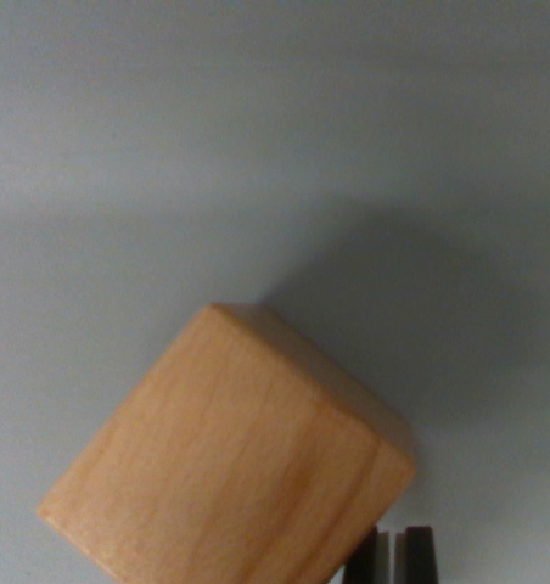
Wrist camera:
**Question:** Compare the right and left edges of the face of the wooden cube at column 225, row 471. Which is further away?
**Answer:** left

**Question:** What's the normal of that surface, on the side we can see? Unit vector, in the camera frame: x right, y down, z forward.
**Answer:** [-0.17, 0.03, -0.98]

